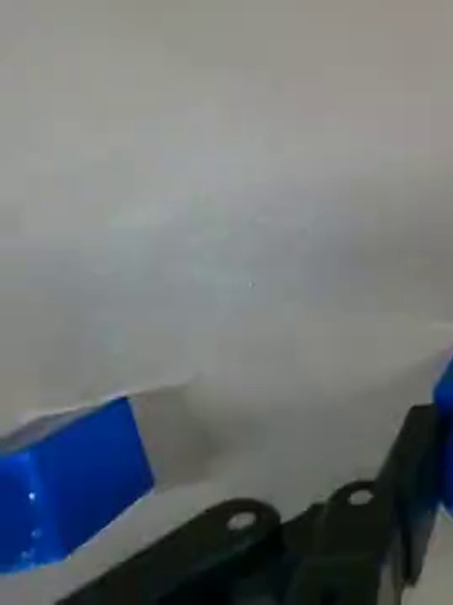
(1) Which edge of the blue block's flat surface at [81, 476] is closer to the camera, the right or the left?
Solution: Left
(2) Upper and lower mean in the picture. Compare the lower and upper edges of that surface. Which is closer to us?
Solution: Lower
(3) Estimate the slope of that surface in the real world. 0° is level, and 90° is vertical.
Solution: 80°
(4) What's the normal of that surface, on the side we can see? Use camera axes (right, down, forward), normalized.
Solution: x=0.87, y=-0.33, z=-0.38
